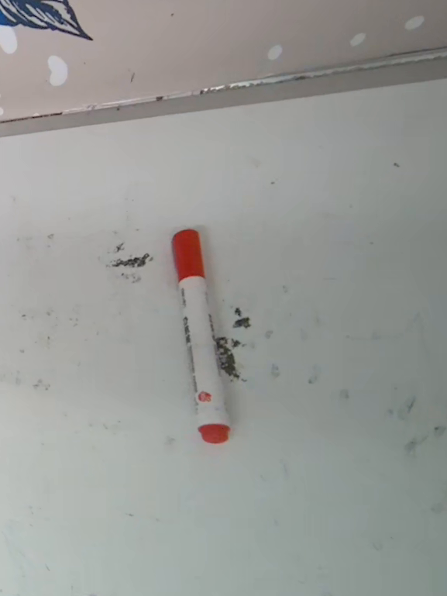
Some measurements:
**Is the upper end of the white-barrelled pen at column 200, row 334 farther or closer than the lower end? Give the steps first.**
Ends: upper column 184, row 229; lower column 216, row 443
Axis, lower to upper (right, down, forward): (-0.14, -0.85, 0.51)
Result: farther

